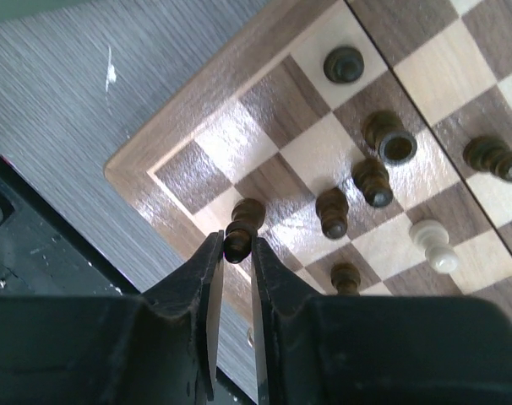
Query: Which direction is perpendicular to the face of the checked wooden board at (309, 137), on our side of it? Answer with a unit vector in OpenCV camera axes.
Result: (-0.14, 0.42, -0.90)
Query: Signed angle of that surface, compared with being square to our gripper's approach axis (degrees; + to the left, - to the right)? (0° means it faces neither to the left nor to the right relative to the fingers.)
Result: 11
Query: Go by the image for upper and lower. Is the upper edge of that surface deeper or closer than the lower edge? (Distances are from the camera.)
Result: Closer
